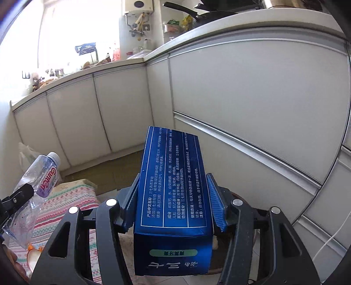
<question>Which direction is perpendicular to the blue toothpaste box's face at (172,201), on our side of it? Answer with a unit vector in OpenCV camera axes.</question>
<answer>[0.16, -0.74, -0.65]</answer>
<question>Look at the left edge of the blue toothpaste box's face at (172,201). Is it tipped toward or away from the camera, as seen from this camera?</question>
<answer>toward the camera</answer>
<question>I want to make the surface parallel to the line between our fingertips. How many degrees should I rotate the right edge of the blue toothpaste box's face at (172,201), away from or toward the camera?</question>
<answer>turn it toward the camera by 9 deg</answer>
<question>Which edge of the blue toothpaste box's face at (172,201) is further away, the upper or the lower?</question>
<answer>the upper edge</answer>
